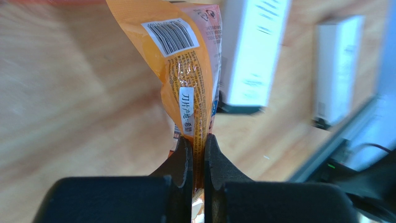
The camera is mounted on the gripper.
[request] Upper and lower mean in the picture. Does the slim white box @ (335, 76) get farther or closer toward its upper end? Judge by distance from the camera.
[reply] Closer.
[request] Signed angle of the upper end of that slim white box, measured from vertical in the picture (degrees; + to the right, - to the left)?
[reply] 6
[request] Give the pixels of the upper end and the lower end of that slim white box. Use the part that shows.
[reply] (341, 17) and (330, 129)
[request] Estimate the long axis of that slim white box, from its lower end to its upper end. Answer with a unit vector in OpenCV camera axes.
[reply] x=-0.20, y=-0.88, z=-0.42
